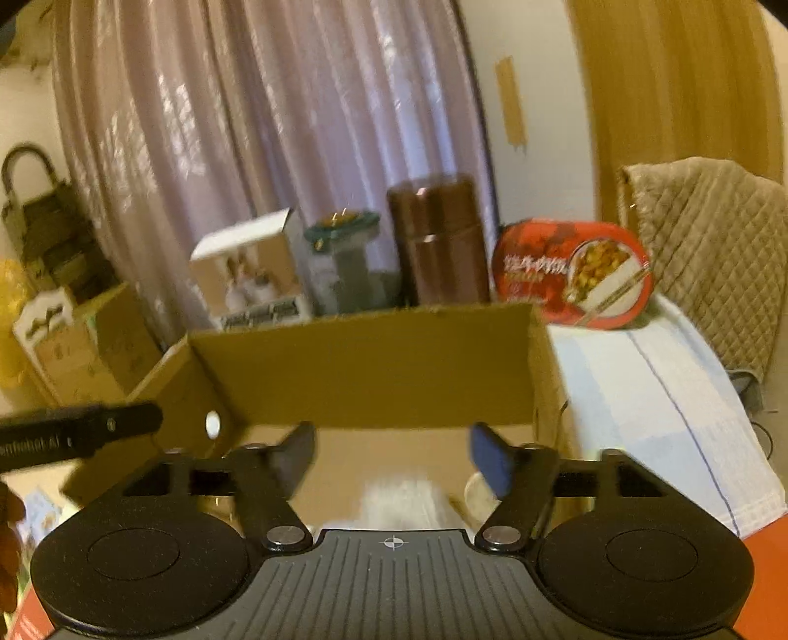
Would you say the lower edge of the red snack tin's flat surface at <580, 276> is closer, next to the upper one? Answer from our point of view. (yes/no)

No.

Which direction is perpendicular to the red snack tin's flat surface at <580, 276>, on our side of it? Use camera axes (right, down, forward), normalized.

(-0.53, 0.27, -0.81)

